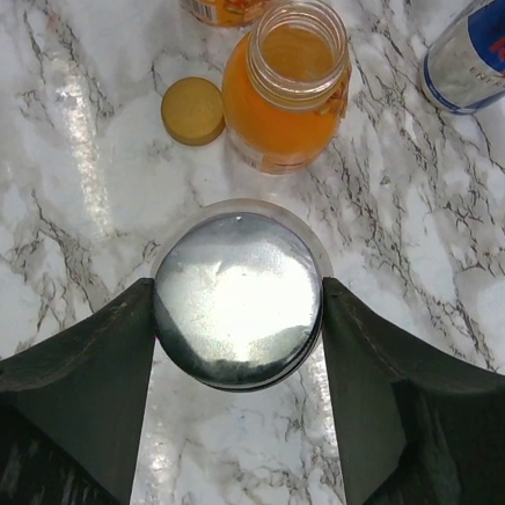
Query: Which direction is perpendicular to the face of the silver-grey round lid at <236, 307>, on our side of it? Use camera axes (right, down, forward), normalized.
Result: x=-0.06, y=-0.23, z=-0.97
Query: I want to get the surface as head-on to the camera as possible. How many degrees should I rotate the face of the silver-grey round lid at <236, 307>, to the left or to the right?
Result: Turn it 6° right.
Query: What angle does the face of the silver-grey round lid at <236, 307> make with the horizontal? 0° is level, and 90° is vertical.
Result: 14°.
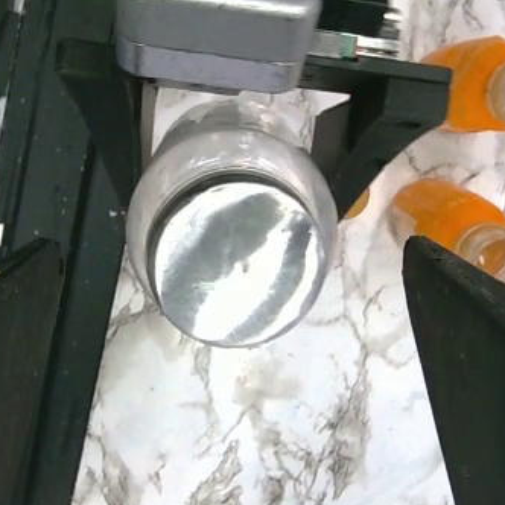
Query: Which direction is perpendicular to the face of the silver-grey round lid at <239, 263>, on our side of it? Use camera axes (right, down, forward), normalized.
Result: x=0.04, y=0.32, z=-0.95
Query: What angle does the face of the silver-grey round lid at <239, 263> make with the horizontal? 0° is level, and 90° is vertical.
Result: 3°.
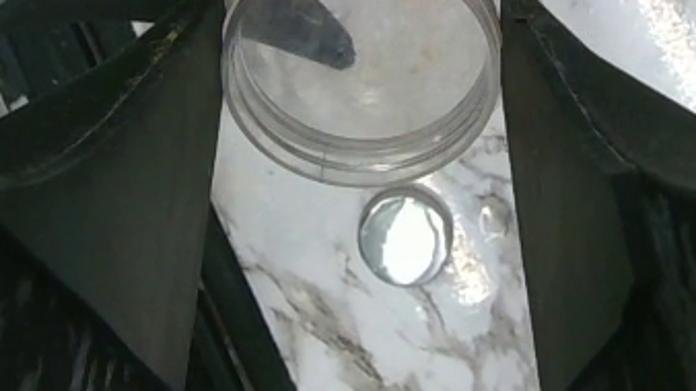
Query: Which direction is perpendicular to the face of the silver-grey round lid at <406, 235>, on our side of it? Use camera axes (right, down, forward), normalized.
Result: x=-0.22, y=0.35, z=-0.91
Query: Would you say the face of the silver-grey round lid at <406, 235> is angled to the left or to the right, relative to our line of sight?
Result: Left.
